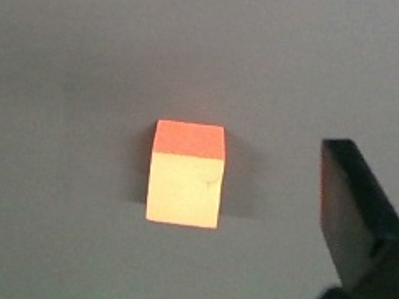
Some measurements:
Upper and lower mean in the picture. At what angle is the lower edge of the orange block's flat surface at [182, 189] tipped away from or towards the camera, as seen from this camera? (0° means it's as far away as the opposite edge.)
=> away by 32°
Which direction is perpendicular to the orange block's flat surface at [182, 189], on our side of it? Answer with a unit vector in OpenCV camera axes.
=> [-0.03, 0.48, -0.88]
